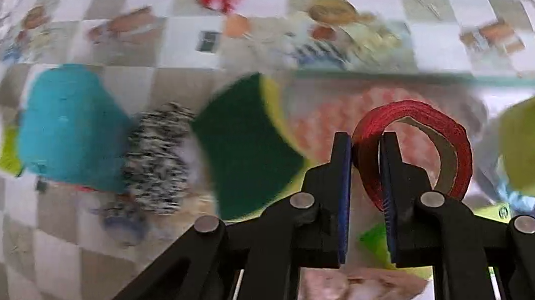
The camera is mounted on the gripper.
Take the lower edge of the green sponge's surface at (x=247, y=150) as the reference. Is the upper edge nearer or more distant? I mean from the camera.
more distant

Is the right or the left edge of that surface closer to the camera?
the right edge

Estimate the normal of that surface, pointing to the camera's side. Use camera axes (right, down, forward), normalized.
(-0.50, -0.26, -0.83)

